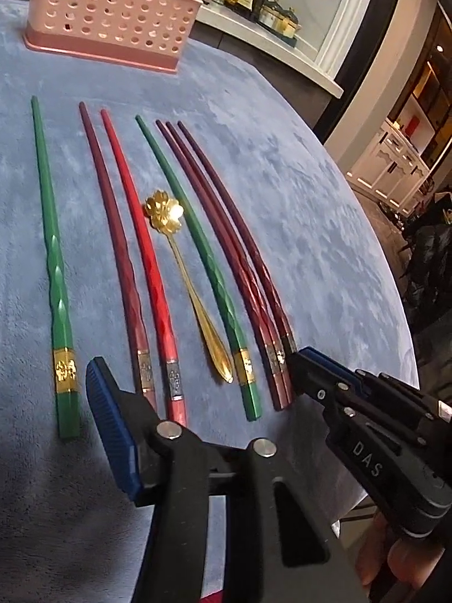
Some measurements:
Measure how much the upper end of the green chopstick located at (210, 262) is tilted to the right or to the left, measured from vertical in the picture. left by 21°
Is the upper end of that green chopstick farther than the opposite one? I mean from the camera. yes
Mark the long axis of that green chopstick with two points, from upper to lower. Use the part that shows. (136, 115) and (255, 420)
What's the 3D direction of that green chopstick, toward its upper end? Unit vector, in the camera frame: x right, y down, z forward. (-0.34, -0.89, 0.29)
